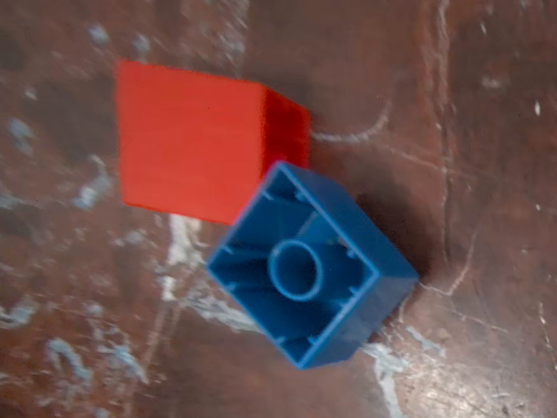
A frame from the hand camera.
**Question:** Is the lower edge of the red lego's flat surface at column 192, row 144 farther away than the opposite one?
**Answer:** no

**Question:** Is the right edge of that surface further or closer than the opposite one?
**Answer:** closer

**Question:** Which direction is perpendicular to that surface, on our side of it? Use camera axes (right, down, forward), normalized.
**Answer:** x=-0.65, y=-0.10, z=-0.75

